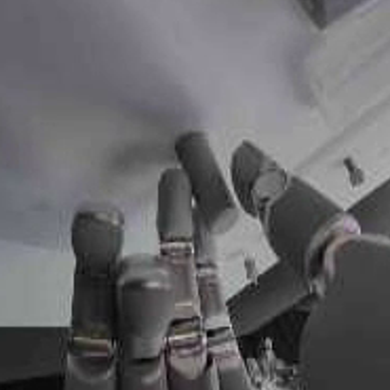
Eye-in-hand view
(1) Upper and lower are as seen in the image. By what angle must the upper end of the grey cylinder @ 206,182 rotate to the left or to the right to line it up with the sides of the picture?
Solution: Turn it 20 deg to the right.
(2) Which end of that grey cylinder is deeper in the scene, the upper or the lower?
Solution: The upper end.
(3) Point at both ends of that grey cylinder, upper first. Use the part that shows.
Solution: 188,132 and 225,231
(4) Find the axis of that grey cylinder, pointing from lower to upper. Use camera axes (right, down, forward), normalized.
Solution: [-0.35, -0.79, 0.51]
